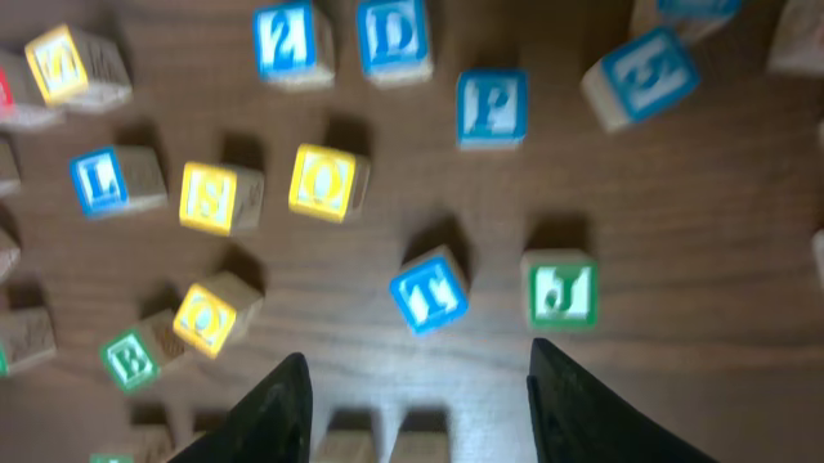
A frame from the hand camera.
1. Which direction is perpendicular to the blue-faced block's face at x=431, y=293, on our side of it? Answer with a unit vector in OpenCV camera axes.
x=-0.15, y=0.11, z=-0.98
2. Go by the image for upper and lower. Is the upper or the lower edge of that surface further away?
the lower edge
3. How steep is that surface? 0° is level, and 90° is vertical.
1 degree
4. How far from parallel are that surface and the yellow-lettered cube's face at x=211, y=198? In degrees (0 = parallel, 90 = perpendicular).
2 degrees
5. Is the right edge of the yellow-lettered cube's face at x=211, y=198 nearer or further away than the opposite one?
nearer
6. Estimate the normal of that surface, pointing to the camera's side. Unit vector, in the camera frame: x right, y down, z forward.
x=-0.14, y=0.14, z=-0.98
